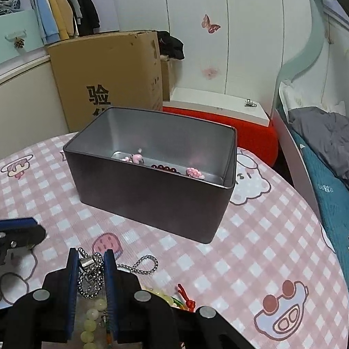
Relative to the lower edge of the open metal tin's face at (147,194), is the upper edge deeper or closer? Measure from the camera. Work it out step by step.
Normal (right, down, forward): x=-0.26, y=0.61, z=-0.75
Result: Closer
